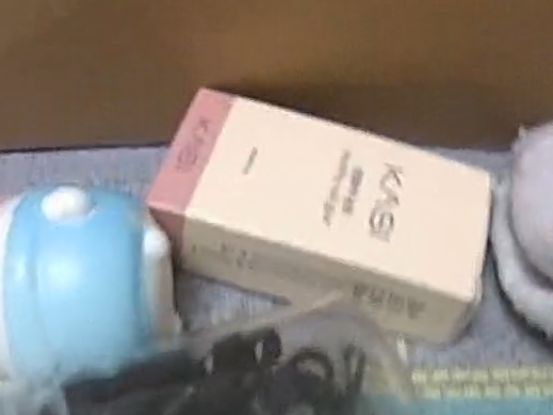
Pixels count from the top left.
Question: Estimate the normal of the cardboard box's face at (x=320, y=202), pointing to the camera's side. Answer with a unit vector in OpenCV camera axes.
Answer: x=0.09, y=-0.58, z=-0.81

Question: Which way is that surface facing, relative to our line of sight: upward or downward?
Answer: Upward

